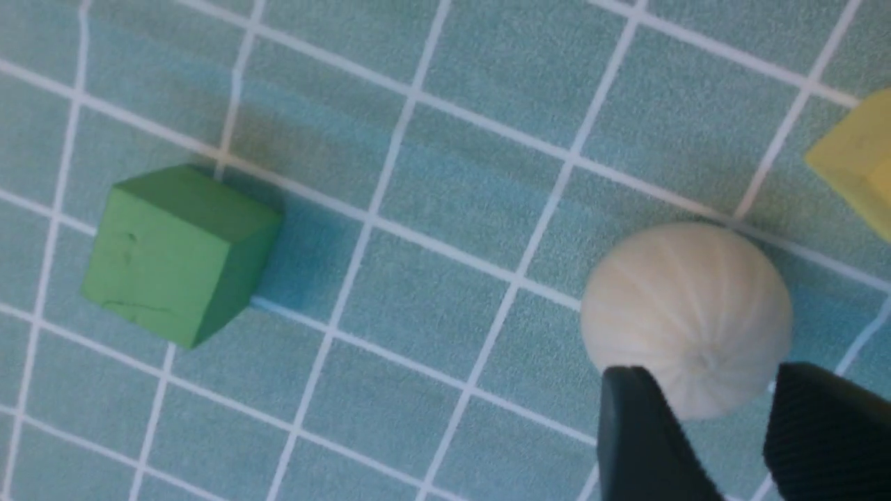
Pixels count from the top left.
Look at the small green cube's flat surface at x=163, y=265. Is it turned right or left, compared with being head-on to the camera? left
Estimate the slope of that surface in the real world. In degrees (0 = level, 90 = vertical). 0°
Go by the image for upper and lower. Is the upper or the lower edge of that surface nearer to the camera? upper
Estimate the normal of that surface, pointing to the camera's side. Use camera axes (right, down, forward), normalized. [-0.16, 0.26, -0.95]
